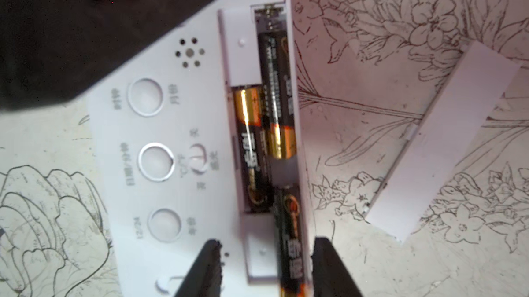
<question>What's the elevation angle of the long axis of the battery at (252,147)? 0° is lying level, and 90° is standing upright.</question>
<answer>2 deg</answer>
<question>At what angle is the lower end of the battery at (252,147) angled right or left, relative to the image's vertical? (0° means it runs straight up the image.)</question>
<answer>right by 8 deg</answer>
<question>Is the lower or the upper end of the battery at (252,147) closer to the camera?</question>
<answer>upper</answer>
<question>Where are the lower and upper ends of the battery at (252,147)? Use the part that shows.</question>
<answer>(261,212) and (244,86)</answer>
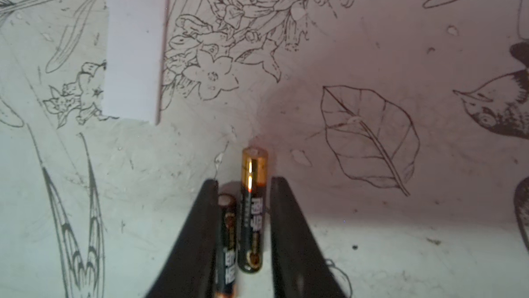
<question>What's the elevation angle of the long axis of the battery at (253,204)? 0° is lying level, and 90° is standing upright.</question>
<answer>2 deg</answer>
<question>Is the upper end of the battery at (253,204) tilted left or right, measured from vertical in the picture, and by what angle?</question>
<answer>right by 3 deg</answer>
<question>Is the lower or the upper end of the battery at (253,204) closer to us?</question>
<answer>upper</answer>
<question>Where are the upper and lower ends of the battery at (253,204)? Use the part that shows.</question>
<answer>(256,147) and (249,272)</answer>
